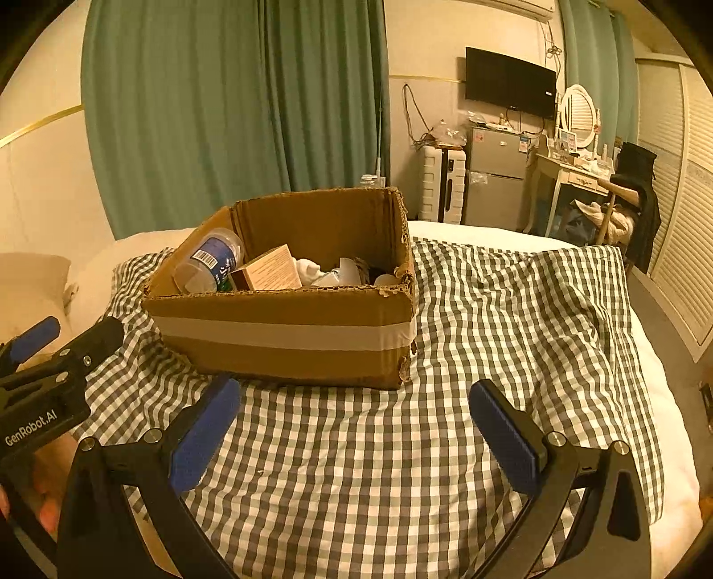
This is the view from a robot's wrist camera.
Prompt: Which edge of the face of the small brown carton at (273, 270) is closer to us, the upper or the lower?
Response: lower

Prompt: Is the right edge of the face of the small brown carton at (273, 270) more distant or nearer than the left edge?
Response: more distant

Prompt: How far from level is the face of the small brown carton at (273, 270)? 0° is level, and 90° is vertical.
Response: 74°

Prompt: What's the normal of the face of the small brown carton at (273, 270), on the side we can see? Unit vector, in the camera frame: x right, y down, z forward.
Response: [0.93, -0.19, -0.31]

